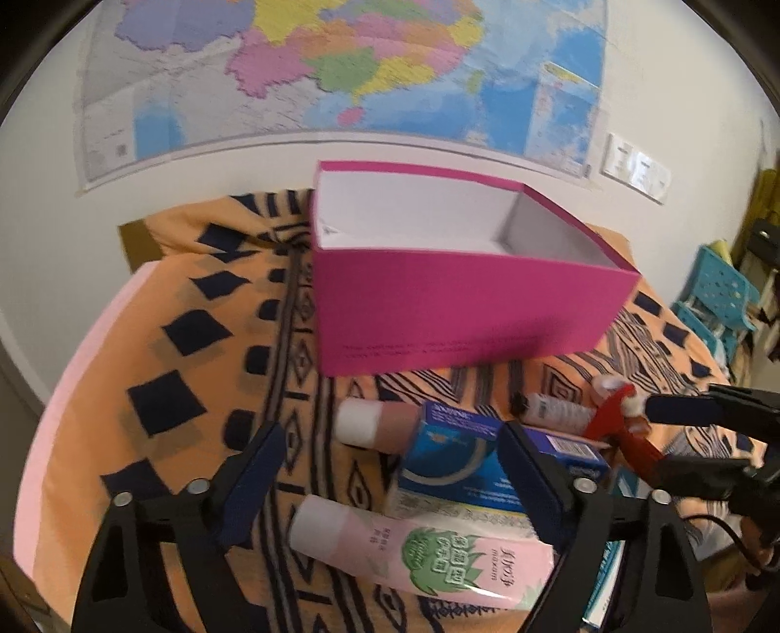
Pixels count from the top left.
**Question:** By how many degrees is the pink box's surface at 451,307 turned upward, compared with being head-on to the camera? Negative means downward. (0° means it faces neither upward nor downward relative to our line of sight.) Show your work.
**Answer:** Normal (right, down, forward): [0.19, 0.66, -0.73]
Result: -43

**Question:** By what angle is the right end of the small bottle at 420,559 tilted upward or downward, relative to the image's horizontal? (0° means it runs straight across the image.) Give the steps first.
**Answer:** Ends: right 552,573; left 293,519
Result: 12° downward

